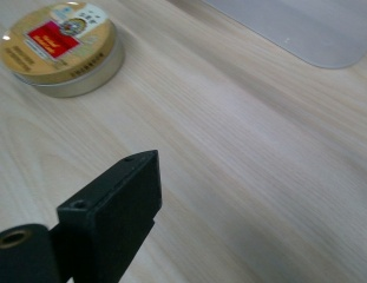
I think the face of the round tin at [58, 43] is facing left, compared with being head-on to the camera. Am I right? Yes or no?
yes
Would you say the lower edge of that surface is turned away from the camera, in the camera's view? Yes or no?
no
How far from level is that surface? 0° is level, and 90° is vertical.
1 degree
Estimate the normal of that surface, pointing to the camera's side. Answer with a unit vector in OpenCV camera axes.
(-0.24, -0.45, -0.86)
